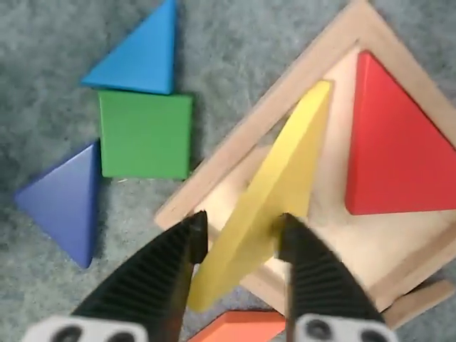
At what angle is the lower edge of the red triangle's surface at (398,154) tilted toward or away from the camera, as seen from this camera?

Away by 21°

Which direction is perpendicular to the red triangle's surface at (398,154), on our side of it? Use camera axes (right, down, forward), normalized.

x=0.00, y=0.36, z=-0.93

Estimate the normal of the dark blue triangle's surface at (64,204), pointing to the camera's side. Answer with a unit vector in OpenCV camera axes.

x=-0.04, y=0.31, z=-0.95

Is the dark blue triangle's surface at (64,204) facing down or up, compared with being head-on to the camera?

Down

